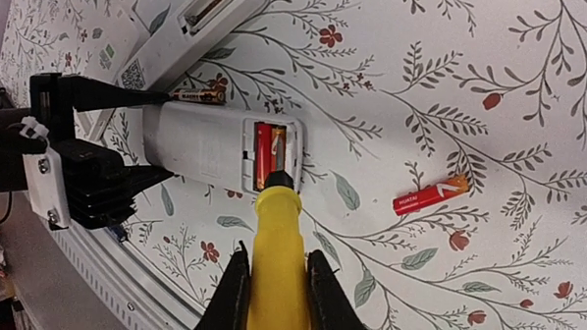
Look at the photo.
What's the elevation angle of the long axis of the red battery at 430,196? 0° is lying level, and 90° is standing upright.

1°

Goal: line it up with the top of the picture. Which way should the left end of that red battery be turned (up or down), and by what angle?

turn it up by 21°

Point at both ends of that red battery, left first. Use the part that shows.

393,209 and 467,181

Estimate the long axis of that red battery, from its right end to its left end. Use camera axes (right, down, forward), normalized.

[-0.83, 0.32, 0.46]

